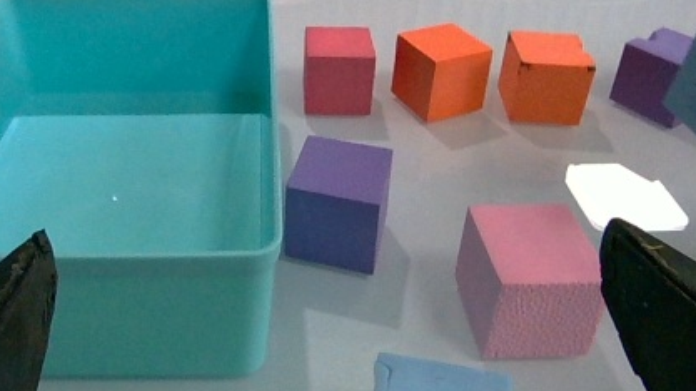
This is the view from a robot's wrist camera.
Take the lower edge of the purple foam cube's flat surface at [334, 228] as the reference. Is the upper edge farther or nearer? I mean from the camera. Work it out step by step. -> Normal (right, down, forward): x=-0.17, y=0.65, z=-0.74
Result: nearer
